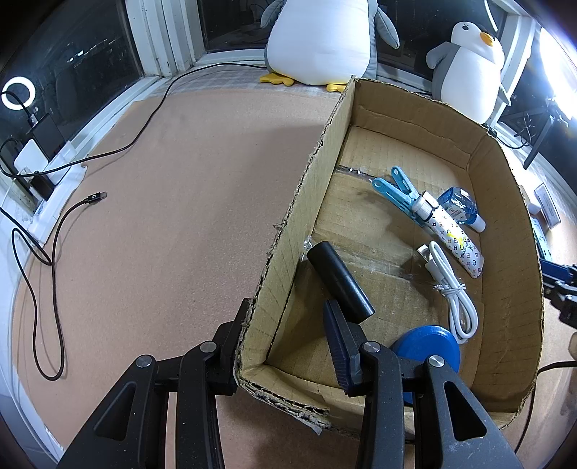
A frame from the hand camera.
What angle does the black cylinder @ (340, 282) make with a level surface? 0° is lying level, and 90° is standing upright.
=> 1 degree.
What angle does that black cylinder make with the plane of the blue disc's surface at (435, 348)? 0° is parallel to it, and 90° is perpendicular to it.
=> 1 degree.
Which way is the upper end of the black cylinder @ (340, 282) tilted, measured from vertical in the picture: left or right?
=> Left.
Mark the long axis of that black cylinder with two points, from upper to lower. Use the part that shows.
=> (314, 245) and (364, 320)
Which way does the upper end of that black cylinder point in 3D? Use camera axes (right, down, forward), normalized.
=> (-0.50, -0.76, 0.41)
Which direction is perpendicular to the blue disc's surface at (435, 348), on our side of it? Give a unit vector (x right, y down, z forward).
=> (-0.09, -0.45, -0.89)
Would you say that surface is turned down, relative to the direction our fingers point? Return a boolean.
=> False
